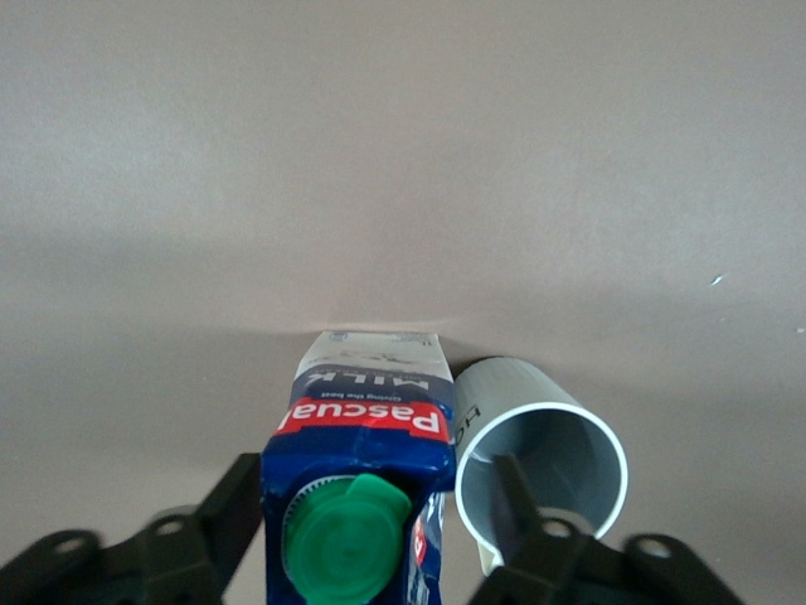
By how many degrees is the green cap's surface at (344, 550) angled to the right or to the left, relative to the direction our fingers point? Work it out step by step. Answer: Normal (right, down, forward): x=0.05, y=0.03, z=-1.00
Fingers: x=0.01, y=-0.08, z=1.00
Result: To the right by 3°.
